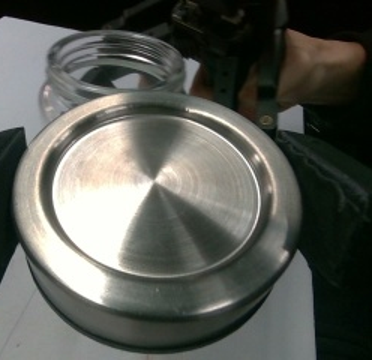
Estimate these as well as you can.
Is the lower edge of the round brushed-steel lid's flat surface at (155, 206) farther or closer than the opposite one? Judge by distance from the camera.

closer

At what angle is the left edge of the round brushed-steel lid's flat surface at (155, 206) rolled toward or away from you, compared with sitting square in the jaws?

0 deg

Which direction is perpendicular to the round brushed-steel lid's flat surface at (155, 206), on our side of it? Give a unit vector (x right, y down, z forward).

[0.14, -0.60, -0.79]

